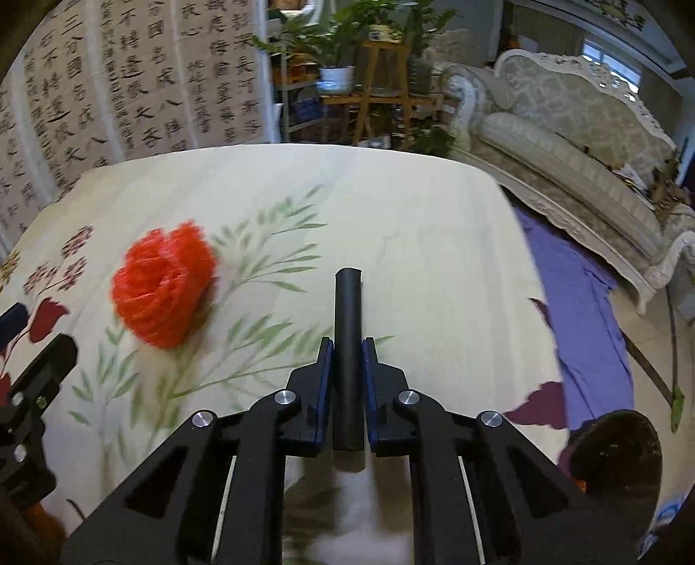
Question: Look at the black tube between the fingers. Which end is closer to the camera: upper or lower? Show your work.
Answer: Ends: lower column 347, row 450; upper column 349, row 267
Axis, upper to lower (right, down, forward): [-0.01, 0.80, -0.60]
Result: The lower end.

